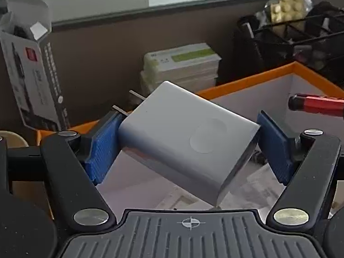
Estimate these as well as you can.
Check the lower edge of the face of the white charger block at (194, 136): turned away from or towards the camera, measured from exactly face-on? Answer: towards the camera
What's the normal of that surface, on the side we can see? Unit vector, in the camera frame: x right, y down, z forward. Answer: [-0.13, -0.53, -0.84]
